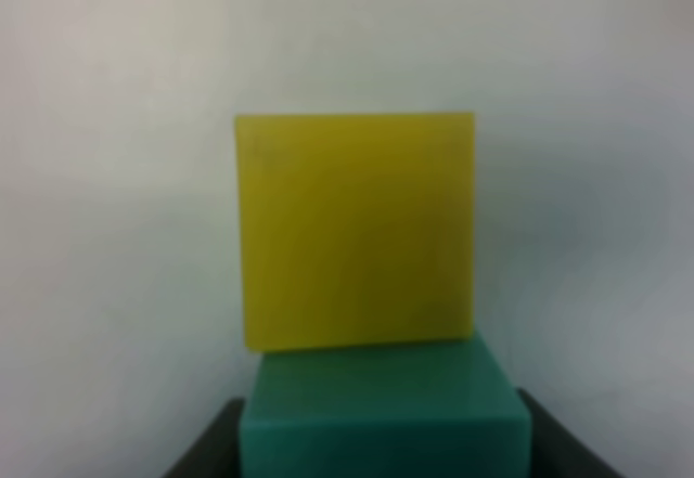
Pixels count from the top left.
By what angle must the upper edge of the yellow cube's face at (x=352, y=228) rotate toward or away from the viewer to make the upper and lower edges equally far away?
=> Turn it 6 deg away from the viewer
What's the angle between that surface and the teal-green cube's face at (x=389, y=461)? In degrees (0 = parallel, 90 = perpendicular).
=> 8 deg
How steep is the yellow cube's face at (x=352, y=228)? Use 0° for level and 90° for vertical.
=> 1 deg
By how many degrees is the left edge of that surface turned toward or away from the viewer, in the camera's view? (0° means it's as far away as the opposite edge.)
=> 10 deg toward
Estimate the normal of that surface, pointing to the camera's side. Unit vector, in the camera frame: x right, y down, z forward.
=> (0.16, 0.12, -0.98)
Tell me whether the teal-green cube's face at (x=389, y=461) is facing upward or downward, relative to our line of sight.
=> Down
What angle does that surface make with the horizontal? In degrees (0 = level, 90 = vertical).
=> 7 deg
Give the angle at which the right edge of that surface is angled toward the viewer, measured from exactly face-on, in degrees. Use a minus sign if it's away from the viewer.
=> -5
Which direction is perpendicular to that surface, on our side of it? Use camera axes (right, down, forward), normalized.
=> (0.02, 0.16, -0.99)
